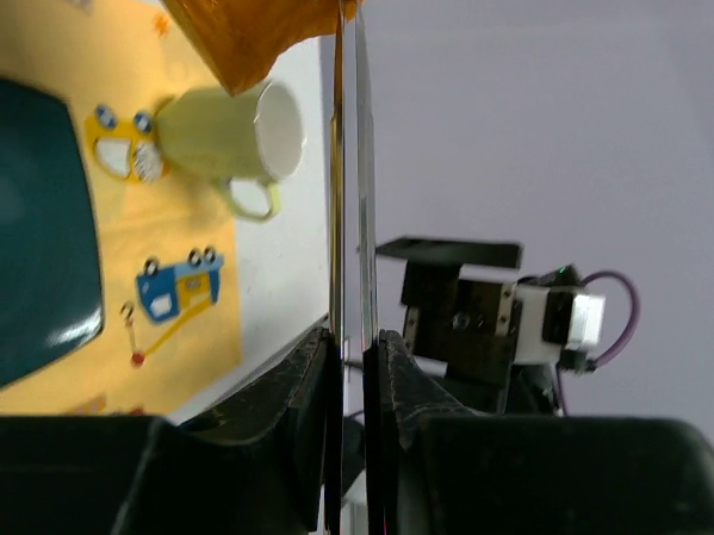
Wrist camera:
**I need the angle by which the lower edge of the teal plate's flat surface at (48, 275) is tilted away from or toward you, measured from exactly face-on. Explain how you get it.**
Normal (right, down, forward): [0.93, 0.07, -0.36]
Result: Away by 5°

